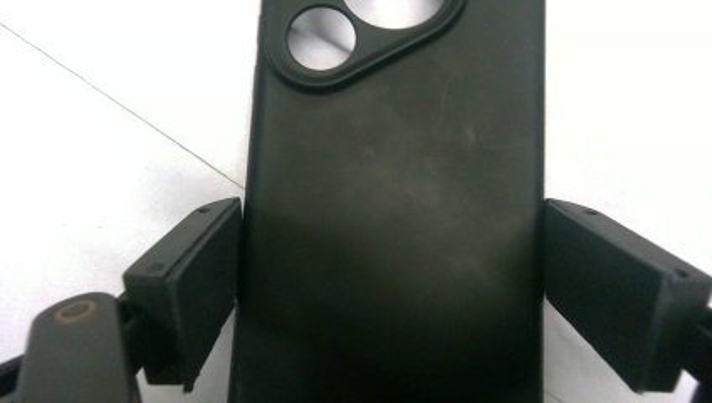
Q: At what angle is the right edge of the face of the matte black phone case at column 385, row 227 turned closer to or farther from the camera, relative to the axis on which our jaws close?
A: closer by 2°
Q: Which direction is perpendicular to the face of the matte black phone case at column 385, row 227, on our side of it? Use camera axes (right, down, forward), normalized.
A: [-0.02, -0.05, -1.00]
